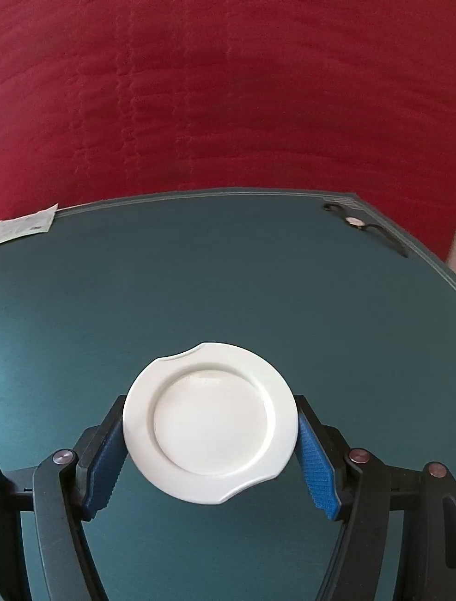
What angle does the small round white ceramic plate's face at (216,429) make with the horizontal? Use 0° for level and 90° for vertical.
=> 9 deg.
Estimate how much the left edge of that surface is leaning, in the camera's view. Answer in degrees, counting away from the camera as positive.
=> 2
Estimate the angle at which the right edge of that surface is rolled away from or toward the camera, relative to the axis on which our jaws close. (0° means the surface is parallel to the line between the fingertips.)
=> Toward by 3 deg.
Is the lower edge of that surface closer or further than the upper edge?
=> Closer.
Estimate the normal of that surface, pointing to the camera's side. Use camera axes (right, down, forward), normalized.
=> (0.00, -0.66, -0.75)
